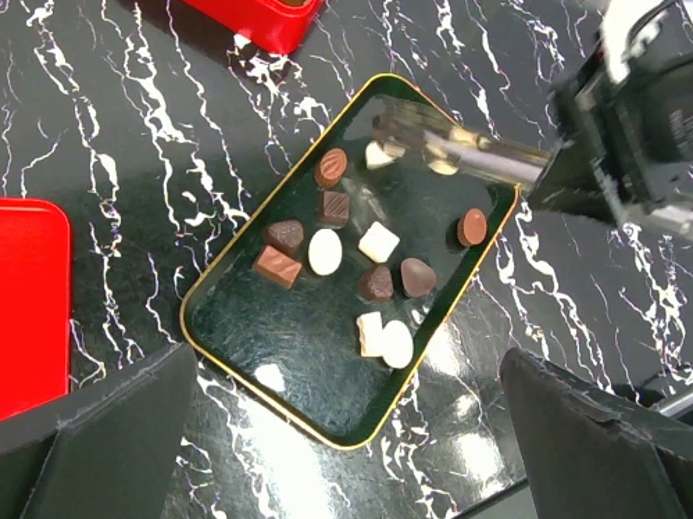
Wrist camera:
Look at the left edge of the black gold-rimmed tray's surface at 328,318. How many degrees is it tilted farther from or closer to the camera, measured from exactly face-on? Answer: Closer by 17°
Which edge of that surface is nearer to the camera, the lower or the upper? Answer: Lower
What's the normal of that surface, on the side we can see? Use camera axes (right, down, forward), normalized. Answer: [0.31, -0.26, -0.91]
